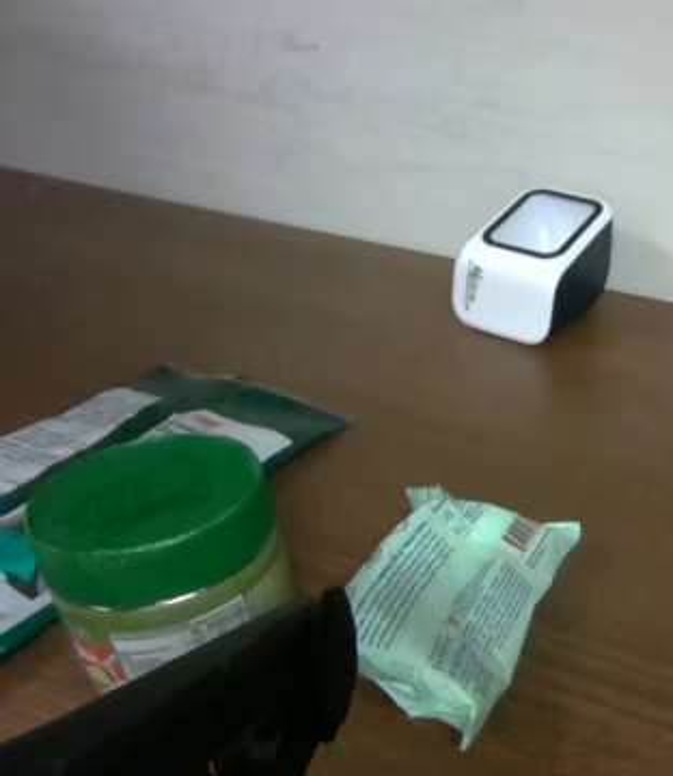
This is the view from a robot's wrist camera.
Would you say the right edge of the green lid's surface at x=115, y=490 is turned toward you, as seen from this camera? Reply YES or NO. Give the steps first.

Normal (right, down, forward): (-0.08, -0.81, -0.58)
Result: YES

